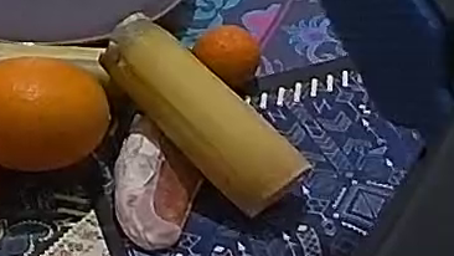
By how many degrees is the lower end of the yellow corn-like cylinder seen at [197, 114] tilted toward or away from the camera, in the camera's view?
8° toward the camera.
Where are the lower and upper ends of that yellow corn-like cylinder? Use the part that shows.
[280, 196] and [116, 27]
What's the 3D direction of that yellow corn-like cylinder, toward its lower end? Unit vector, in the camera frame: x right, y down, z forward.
x=0.68, y=0.73, z=-0.09
